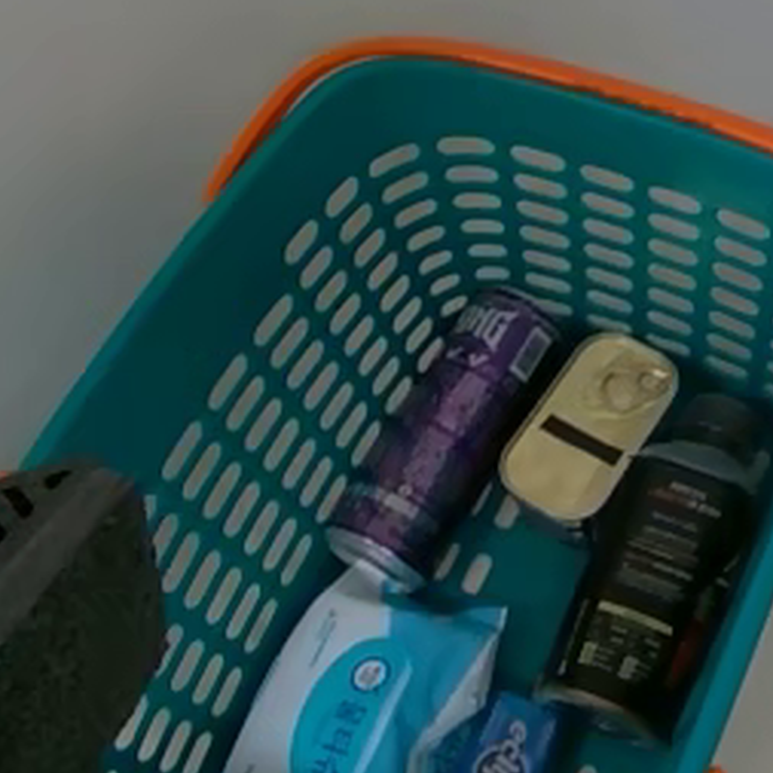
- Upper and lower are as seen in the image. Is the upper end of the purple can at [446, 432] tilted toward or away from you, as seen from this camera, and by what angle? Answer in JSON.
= {"direction": "away", "degrees": 16}
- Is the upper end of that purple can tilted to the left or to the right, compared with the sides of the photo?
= right
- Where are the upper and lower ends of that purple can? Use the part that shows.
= [528, 298] and [363, 570]
